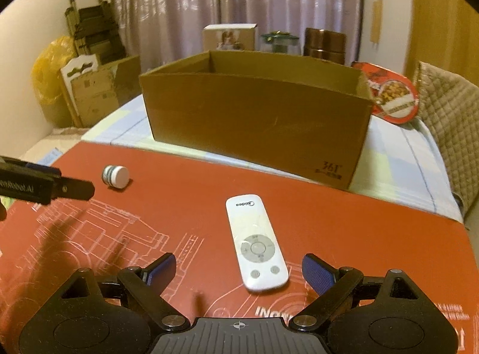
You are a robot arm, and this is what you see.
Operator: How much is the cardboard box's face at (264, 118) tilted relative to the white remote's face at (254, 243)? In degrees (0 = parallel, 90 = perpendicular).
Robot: 88 deg
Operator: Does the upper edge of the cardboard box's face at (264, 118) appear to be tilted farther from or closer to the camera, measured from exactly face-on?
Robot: Closer
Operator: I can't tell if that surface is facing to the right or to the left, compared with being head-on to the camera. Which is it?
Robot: Left
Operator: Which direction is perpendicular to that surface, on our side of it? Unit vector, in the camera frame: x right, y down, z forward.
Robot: (-0.42, 0.61, -0.67)
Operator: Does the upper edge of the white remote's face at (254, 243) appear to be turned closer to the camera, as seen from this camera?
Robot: No
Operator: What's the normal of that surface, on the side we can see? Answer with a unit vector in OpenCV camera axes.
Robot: (-0.07, -0.78, -0.62)
